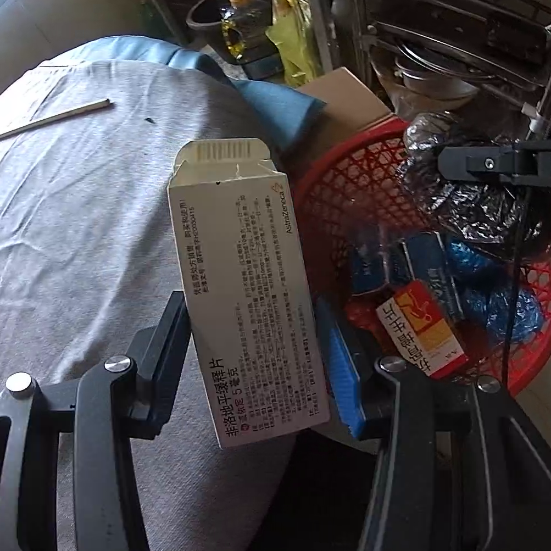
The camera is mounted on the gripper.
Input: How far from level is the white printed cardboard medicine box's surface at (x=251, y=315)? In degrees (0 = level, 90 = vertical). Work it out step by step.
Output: Normal (right, down, forward): x=0.31, y=0.01, z=-0.95
Up: x=-0.25, y=-0.29, z=-0.92
Result: 37°
